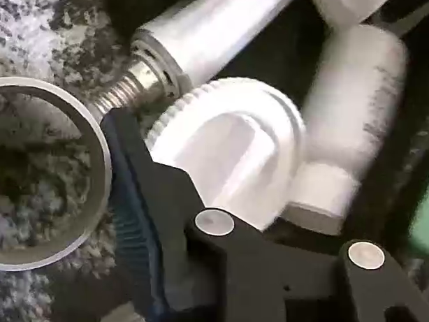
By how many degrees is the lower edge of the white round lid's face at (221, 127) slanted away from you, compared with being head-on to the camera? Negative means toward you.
12

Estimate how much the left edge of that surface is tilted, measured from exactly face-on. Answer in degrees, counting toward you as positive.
30

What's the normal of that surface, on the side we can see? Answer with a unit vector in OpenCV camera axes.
(0.49, 0.24, -0.84)

